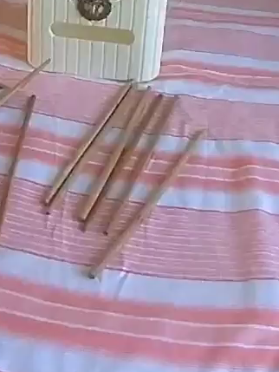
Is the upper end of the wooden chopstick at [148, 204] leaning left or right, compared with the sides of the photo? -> Right
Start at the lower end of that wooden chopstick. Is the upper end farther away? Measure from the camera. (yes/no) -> Yes
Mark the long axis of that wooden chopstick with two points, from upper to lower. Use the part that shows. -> [204, 130] and [89, 276]
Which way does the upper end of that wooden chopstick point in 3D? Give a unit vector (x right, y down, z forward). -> [0.44, -0.54, 0.72]
